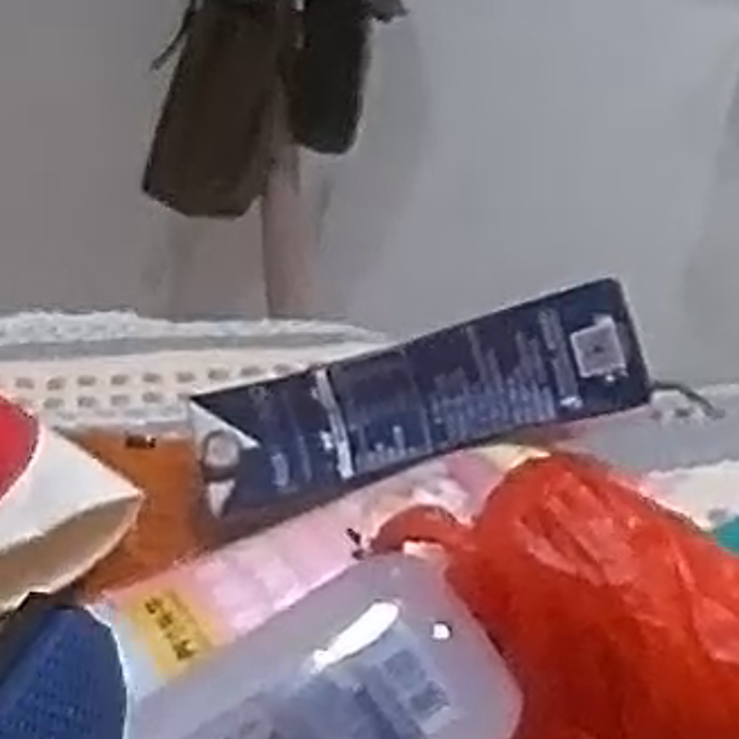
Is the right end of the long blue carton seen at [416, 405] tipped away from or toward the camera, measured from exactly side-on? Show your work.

Ends: right [636, 331]; left [197, 476]
Axis, left to right (right, down, forward): x=0.94, y=-0.31, z=-0.17
Result: toward the camera

